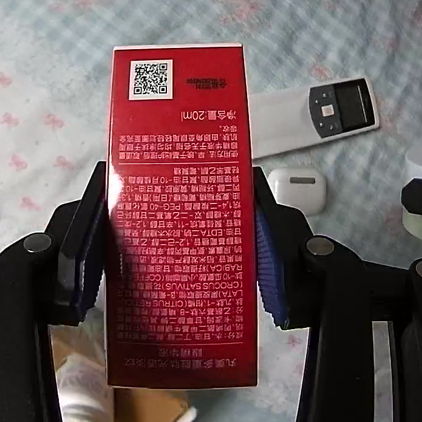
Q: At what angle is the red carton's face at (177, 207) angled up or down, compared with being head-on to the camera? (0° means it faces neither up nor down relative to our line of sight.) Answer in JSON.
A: {"direction": "down", "degrees": 1}
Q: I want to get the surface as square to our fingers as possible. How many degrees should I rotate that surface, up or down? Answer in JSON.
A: {"turn": "down", "degrees": 32}
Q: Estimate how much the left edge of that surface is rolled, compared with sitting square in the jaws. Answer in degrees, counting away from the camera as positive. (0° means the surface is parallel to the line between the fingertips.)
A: 0
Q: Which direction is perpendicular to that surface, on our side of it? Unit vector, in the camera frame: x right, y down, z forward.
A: x=0.09, y=0.03, z=-1.00
